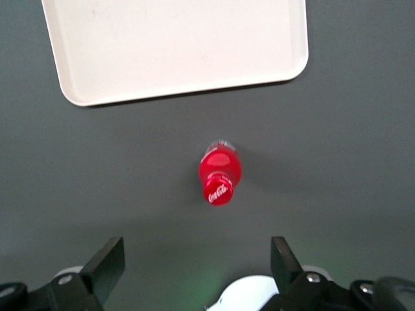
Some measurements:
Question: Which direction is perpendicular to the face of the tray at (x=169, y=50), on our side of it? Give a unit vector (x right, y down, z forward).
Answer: (-0.05, 0.17, -0.98)

